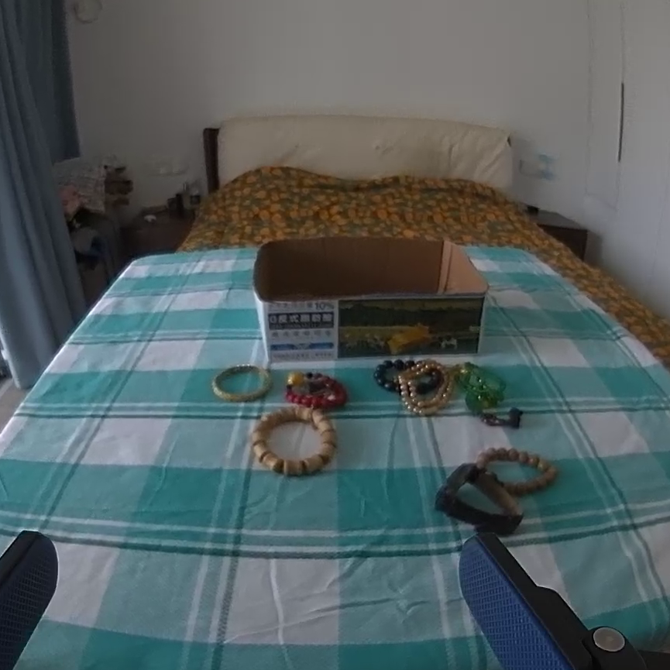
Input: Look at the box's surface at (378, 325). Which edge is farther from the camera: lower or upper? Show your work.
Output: Normal (right, down, forward): (0.10, 0.48, -0.87)
Result: lower
